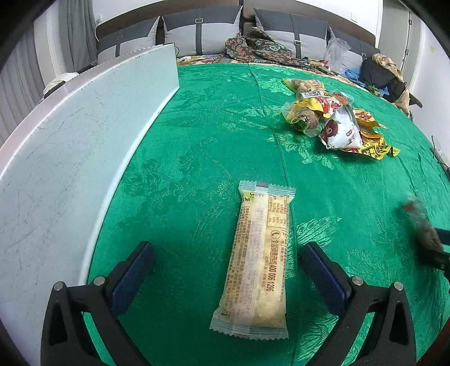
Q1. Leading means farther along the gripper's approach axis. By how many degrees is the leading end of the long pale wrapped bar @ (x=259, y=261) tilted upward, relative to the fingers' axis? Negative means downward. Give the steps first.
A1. Ends: upper (x=268, y=182); lower (x=243, y=338)
Axis, lower to upper (right, down, forward): x=0.21, y=-0.78, z=0.58
Fingers: x=0.00, y=-0.20, z=0.98
Result: 42

